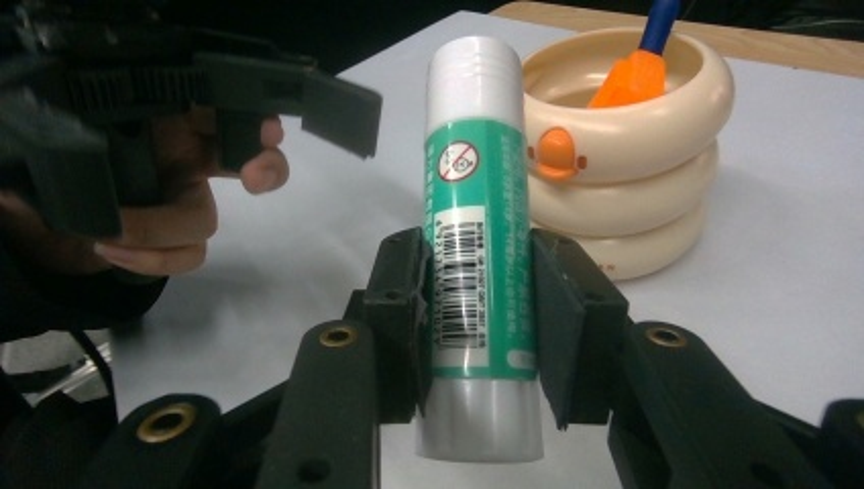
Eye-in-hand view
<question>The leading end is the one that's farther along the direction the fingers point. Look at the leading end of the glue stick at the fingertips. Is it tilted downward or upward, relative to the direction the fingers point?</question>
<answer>Up</answer>
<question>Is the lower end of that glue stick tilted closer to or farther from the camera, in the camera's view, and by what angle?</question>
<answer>23 degrees closer</answer>
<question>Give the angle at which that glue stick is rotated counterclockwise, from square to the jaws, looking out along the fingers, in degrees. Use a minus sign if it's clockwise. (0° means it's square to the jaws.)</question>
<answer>1</answer>
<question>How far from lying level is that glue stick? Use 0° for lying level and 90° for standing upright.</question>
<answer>26 degrees</answer>
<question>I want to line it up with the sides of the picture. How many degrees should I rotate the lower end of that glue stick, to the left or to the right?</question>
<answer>Turn it 3 degrees left</answer>
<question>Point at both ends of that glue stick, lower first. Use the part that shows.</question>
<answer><487, 461> and <466, 37></answer>
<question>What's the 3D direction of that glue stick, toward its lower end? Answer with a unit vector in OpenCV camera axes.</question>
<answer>x=0.01, y=0.94, z=-0.34</answer>
